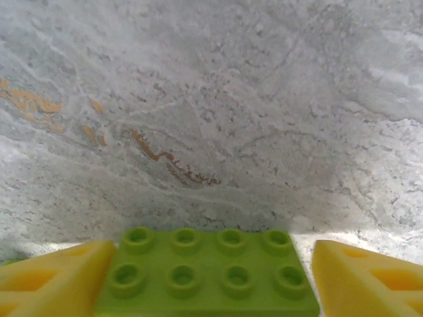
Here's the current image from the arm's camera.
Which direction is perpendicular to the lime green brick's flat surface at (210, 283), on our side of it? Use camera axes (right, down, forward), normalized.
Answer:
(0.04, -0.89, -0.46)
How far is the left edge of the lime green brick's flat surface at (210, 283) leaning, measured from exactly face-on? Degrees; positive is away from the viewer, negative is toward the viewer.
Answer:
-3
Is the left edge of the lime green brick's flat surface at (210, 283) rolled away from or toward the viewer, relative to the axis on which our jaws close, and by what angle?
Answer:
Toward the viewer by 3 deg
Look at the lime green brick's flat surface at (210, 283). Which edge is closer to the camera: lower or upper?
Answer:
The lower edge
